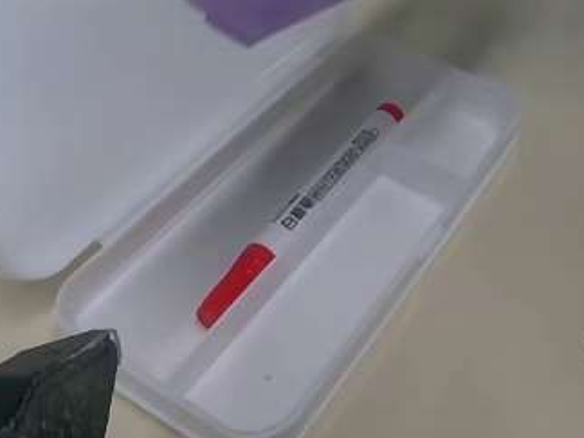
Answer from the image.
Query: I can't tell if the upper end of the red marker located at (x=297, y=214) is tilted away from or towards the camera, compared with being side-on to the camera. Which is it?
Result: away
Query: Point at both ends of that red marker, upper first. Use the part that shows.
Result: (x=396, y=104) and (x=200, y=321)
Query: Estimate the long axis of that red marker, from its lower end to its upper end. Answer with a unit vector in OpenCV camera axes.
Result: (0.52, -0.57, 0.64)
